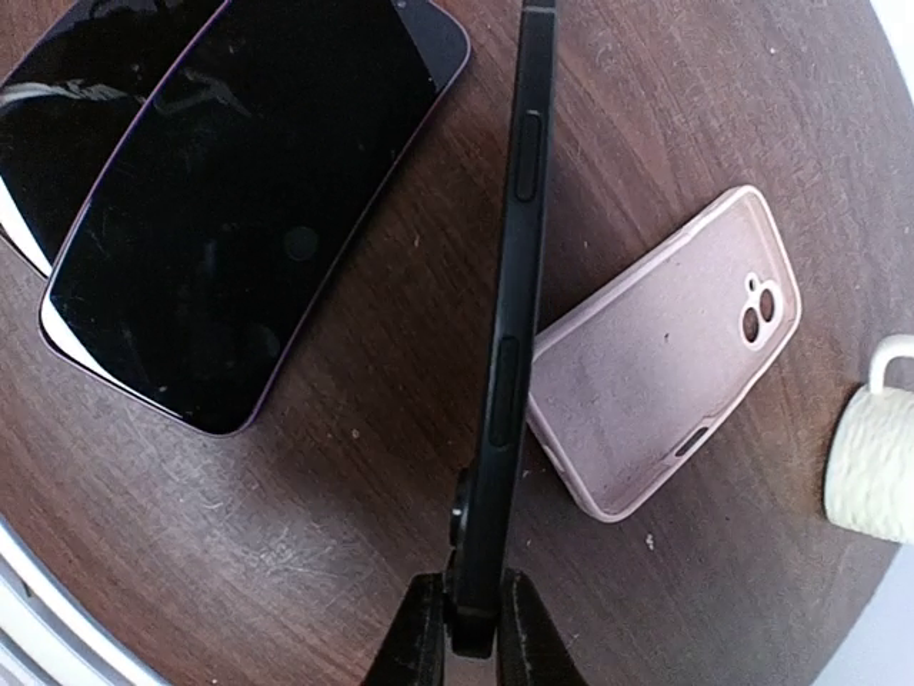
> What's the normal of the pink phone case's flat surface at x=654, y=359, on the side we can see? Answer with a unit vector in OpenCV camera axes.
(0.32, 0.07, -0.94)
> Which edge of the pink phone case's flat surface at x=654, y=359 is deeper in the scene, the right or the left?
the right edge
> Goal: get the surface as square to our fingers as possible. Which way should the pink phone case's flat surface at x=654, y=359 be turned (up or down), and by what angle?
turn it 19 degrees down
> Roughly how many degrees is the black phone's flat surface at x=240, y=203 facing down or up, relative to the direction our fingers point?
16 degrees up
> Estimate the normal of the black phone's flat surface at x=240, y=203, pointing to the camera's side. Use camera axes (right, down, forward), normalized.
(0.37, 0.11, -0.92)
